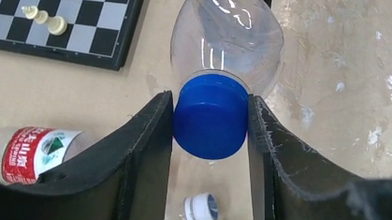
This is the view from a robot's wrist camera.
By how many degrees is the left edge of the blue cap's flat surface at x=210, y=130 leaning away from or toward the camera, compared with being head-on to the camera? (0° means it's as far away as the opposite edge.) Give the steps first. Normal (right, down, forward): [-0.10, 0.54, -0.84]
Result: away by 5°
